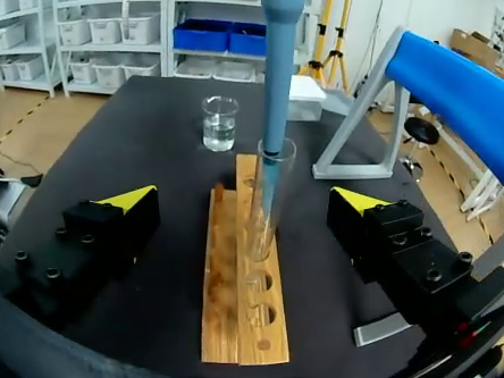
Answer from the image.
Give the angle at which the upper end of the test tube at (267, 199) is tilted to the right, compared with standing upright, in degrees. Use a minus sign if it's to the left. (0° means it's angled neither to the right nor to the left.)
-2
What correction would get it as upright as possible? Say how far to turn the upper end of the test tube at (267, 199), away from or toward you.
0°.
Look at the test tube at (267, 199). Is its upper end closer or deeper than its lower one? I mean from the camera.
Closer.
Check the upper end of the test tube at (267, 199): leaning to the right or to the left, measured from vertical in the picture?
To the right.
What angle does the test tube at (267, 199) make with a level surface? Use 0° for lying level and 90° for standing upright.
88°.
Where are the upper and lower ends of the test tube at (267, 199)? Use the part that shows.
(277, 137) and (254, 260)
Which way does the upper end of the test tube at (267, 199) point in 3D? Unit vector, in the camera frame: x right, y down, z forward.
[0.07, -0.66, -0.75]
